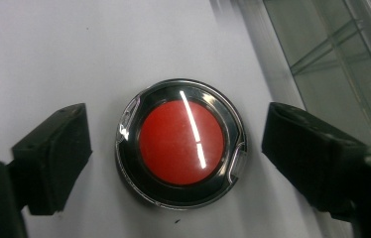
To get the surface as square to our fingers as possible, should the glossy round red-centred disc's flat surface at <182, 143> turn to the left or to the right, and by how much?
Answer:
0 degrees.
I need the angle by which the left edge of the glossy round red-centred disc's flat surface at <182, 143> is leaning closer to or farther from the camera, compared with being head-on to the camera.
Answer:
6 degrees closer to the camera.
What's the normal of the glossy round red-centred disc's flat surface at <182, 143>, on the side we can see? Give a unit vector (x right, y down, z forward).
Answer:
[0.12, -0.20, -0.97]
